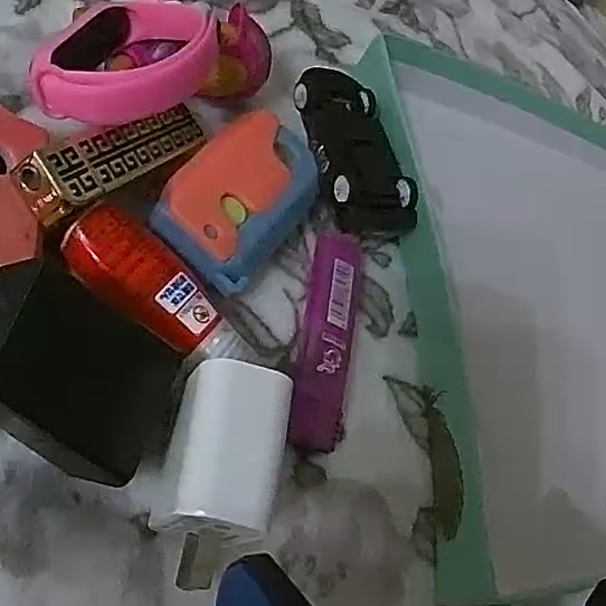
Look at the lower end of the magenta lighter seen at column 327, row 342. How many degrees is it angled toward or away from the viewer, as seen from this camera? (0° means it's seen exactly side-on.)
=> 29 degrees toward.
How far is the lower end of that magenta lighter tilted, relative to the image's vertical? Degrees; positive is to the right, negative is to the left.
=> -8
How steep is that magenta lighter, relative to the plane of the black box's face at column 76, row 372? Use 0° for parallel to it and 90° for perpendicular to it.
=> 8 degrees.
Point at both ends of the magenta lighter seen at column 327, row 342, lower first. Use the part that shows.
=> column 307, row 451 and column 339, row 232
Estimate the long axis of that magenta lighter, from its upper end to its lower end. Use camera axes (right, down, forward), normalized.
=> (-0.14, 0.85, -0.51)
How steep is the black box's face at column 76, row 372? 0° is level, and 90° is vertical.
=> 25 degrees.
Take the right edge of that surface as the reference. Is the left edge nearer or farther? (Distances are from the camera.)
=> Nearer.
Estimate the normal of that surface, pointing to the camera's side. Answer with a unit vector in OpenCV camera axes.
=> (0.77, -0.10, -0.64)
